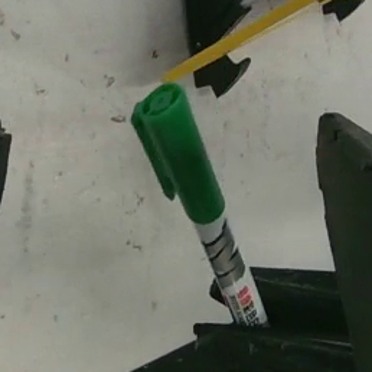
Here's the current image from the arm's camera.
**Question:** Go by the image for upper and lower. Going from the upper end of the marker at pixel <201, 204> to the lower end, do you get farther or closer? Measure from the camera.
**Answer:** farther

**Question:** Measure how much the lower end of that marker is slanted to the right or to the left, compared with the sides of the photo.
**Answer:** 24° right

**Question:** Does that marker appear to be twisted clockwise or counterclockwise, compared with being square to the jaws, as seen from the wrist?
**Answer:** CCW

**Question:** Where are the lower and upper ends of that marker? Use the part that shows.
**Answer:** <256, 329> and <151, 89>

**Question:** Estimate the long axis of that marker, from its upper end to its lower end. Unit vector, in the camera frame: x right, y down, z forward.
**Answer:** (0.29, 0.64, 0.71)

